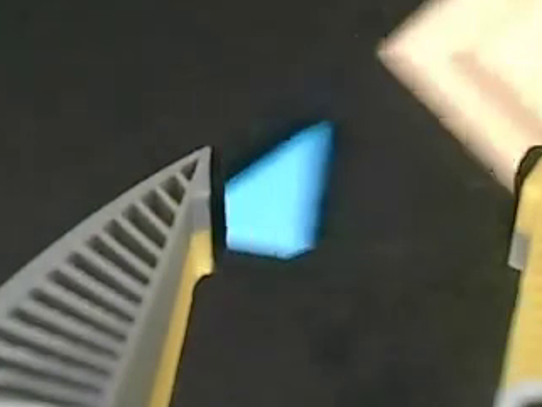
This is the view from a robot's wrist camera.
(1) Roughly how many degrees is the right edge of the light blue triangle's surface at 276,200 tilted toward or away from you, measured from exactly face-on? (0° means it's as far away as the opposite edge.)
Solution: Toward by 5°.
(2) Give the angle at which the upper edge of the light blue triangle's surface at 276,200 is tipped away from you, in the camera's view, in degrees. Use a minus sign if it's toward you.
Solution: -22
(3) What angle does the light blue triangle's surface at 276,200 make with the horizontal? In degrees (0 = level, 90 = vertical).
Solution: 4°.
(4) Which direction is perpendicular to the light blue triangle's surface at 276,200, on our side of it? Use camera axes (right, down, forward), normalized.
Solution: (-0.08, 0.38, -0.92)
